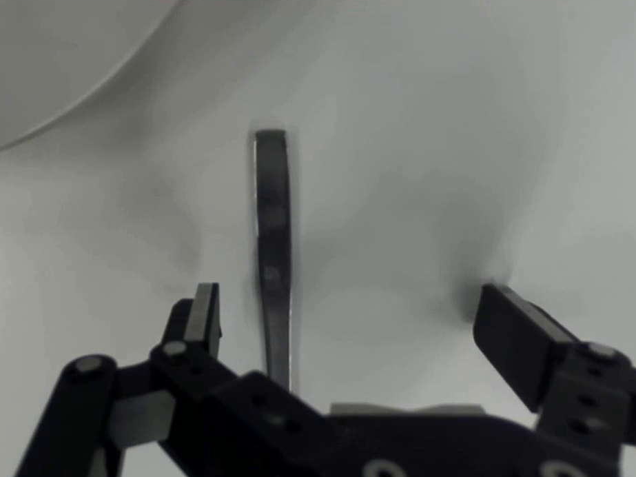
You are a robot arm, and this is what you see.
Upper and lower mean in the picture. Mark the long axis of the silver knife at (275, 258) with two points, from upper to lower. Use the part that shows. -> (270, 129) and (280, 390)
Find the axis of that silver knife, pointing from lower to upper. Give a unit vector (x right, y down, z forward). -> x=0.00, y=-0.92, z=-0.40
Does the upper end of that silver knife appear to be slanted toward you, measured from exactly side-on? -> Yes
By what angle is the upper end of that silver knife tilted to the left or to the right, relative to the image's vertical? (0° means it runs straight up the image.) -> 2° to the left
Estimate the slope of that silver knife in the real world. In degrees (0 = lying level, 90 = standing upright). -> 0°
